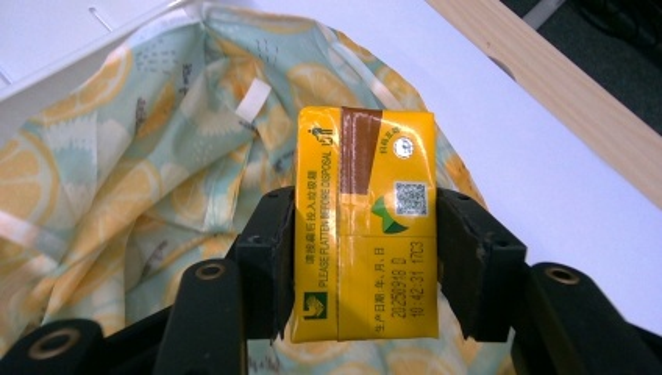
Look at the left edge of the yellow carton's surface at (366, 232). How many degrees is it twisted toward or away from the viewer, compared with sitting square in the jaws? toward by 3°
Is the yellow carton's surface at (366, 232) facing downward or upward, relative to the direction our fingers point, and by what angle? up by 27°
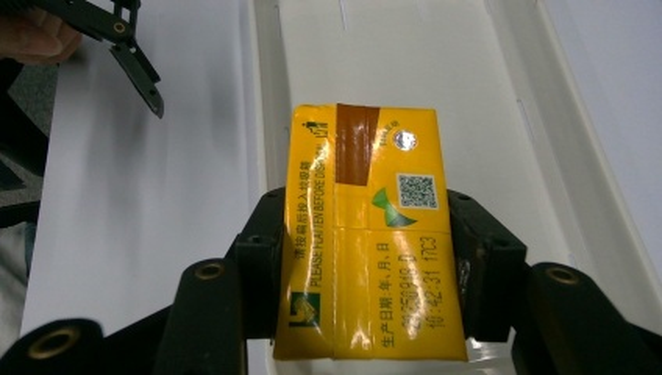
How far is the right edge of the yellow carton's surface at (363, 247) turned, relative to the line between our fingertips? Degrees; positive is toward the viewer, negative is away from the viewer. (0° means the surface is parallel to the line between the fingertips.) -1
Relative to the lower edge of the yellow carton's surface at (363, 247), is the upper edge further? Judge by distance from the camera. yes
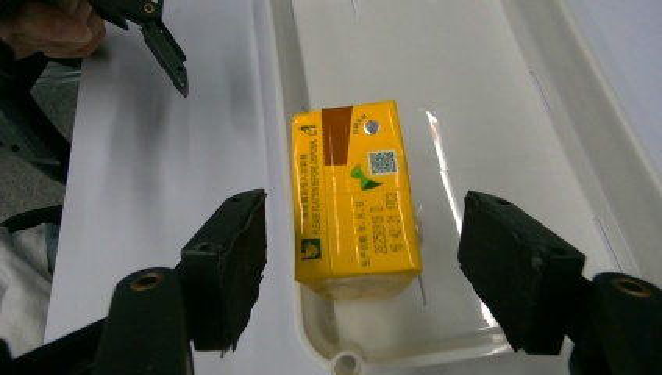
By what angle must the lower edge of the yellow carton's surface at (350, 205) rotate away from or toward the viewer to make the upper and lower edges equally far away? turn it away from the viewer by 19°
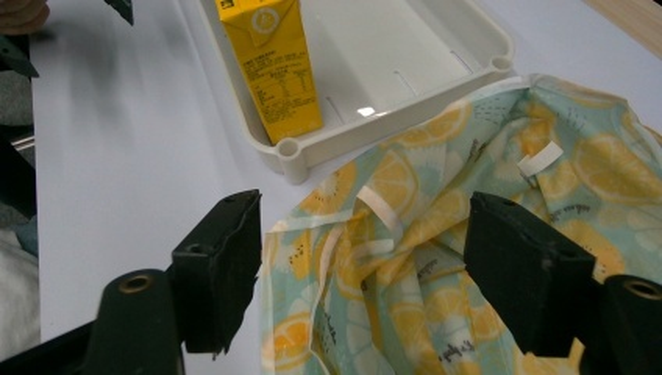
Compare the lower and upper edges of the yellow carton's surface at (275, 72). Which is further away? lower
